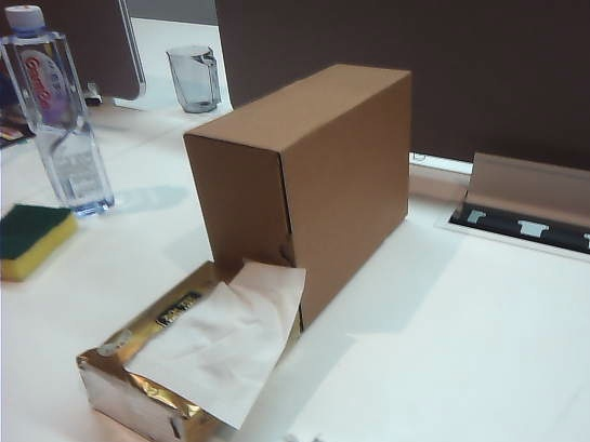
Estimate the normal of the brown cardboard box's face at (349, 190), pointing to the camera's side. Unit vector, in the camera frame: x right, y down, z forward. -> (0.82, 0.20, -0.53)
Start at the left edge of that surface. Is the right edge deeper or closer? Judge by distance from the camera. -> Deeper.
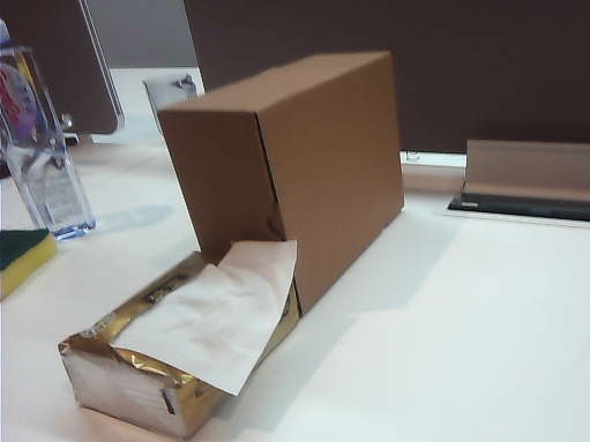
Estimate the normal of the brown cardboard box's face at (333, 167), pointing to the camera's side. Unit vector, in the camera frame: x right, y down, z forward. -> (0.83, 0.07, -0.55)
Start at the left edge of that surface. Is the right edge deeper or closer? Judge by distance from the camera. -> Deeper.
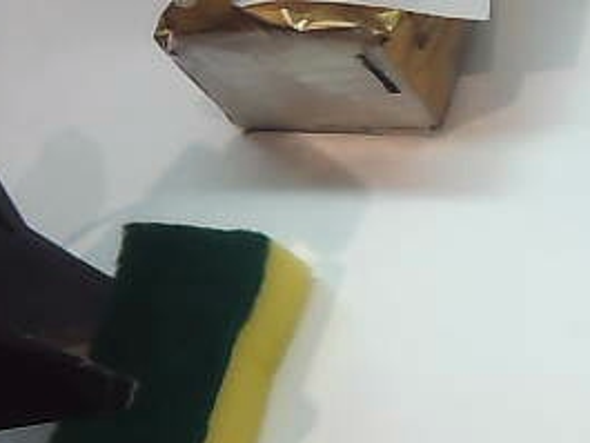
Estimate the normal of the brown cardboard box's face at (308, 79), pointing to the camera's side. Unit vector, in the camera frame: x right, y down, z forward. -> (-0.34, 0.87, -0.36)
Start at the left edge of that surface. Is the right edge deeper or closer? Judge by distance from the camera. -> Closer.
